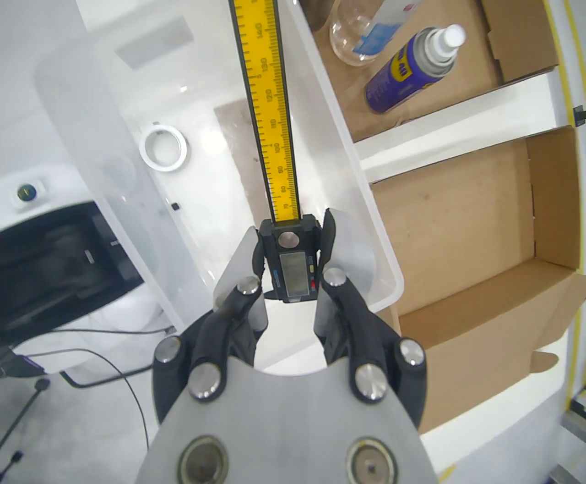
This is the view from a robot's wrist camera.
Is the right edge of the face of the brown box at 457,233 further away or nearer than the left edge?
further away
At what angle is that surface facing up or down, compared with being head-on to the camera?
down by 13°
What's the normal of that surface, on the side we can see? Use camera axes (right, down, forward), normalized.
x=0.15, y=0.20, z=-0.97
